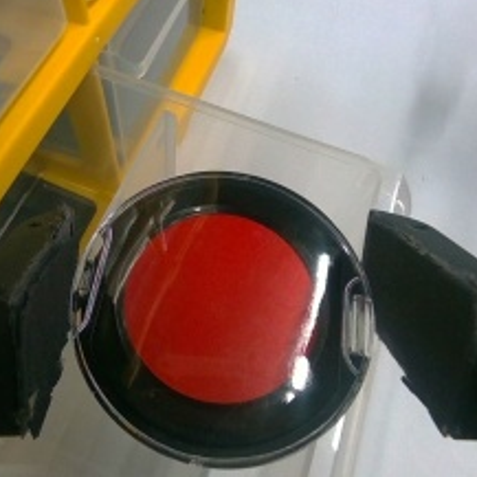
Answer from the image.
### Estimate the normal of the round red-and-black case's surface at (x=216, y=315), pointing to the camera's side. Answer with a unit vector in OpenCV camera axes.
x=0.11, y=-0.38, z=-0.92

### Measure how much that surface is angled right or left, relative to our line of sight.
4° right

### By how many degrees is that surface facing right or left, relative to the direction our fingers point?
0°

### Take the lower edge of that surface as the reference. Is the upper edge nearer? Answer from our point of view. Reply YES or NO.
NO

